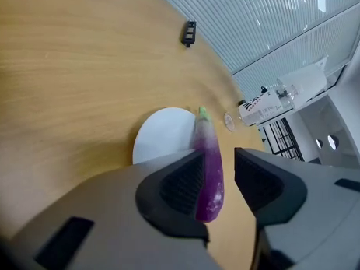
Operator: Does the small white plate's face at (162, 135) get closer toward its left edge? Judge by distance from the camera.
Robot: yes
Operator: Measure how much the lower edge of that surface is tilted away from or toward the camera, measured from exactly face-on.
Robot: toward by 16°
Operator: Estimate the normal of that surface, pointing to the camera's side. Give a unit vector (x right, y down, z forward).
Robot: (0.68, -0.24, -0.69)
